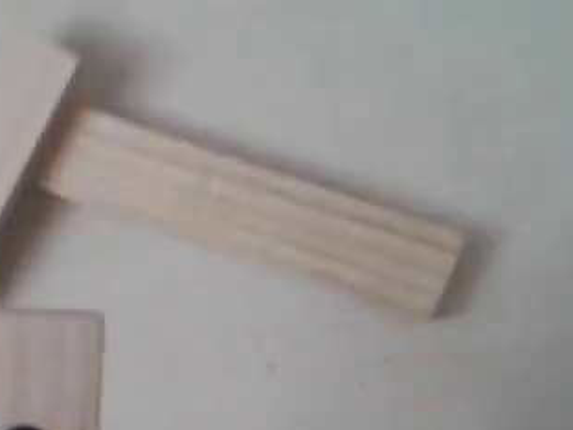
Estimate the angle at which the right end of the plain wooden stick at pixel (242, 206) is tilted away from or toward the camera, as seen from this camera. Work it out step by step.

Ends: right (452, 273); left (48, 142)
Axis, left to right (right, down, forward): (0.94, 0.34, -0.02)
Result: 4 degrees toward the camera

